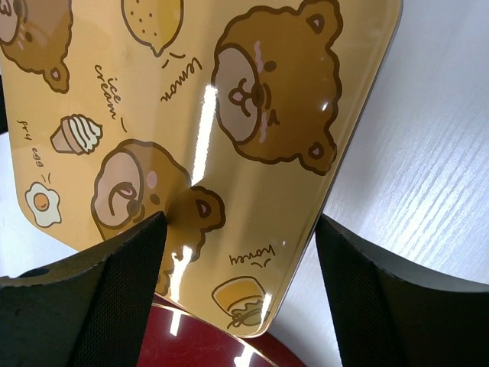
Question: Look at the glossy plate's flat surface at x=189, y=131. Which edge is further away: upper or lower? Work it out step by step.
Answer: Normal (right, down, forward): [-0.37, 0.33, -0.87]
Result: lower

